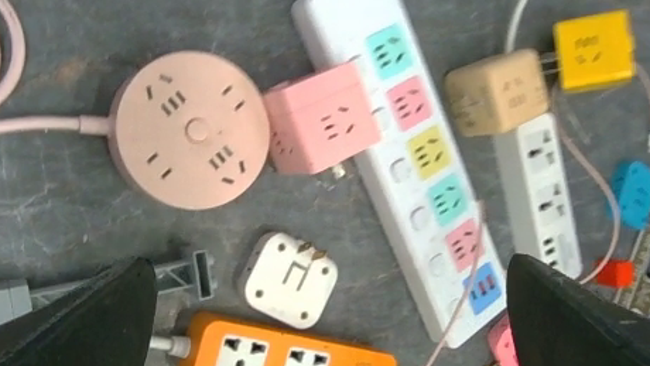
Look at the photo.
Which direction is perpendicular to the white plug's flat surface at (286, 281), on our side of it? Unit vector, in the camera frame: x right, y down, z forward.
[0.47, -0.01, -0.88]
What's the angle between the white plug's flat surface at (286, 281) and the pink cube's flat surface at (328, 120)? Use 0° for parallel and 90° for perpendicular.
1°
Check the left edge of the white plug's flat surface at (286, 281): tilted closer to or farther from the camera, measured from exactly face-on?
closer
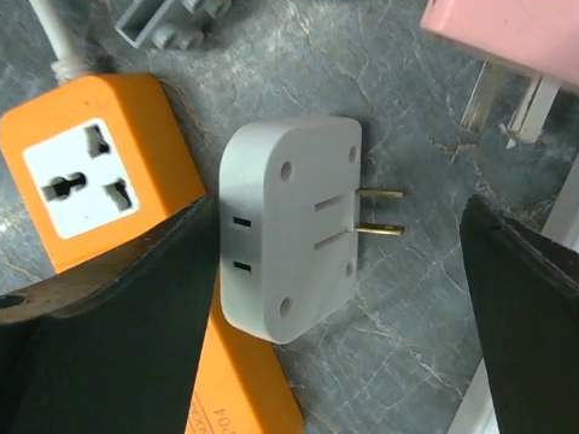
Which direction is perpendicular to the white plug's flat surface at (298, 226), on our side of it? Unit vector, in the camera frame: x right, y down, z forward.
[0.85, 0.14, -0.51]
